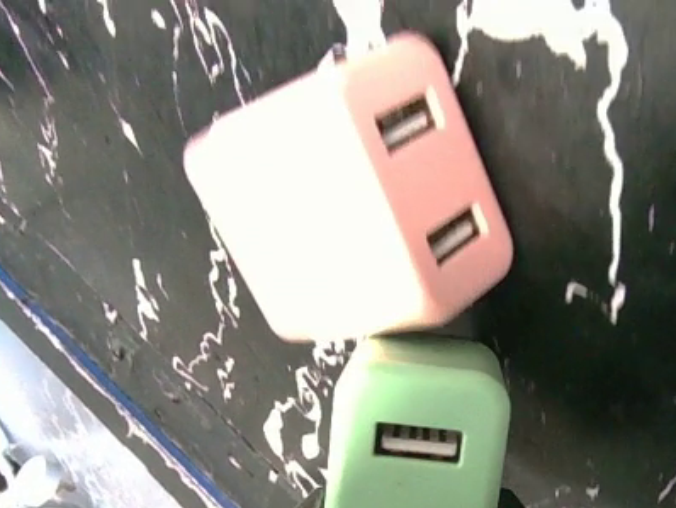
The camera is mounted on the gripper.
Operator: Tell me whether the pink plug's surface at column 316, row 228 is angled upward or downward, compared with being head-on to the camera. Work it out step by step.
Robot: Normal (right, down, forward): x=-0.57, y=0.41, z=-0.71
Result: Down.
